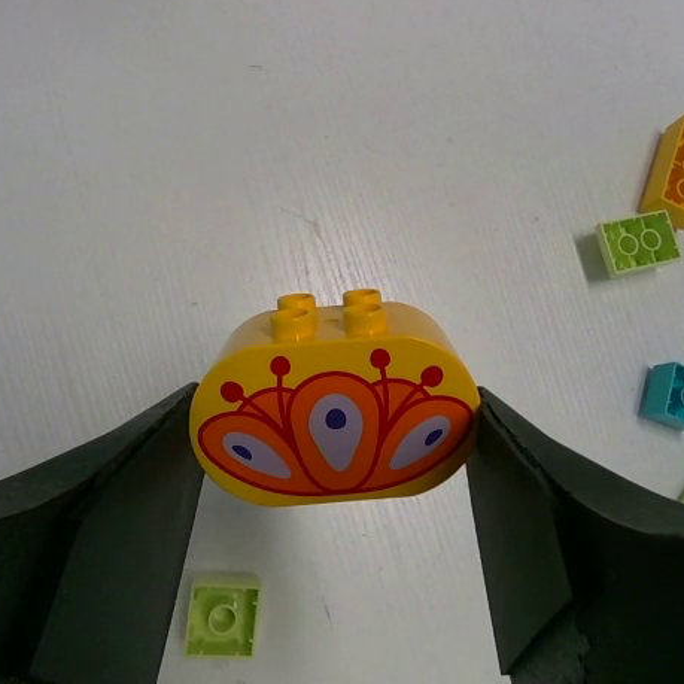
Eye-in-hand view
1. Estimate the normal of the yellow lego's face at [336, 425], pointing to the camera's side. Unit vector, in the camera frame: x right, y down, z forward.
(0.01, 0.32, -0.95)
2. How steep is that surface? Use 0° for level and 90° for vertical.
29 degrees.
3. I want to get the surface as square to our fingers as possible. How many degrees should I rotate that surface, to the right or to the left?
Turn it 3 degrees to the left.
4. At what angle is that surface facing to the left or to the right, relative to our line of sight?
0 degrees.
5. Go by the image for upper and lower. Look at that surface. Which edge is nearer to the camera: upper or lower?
The upper edge.
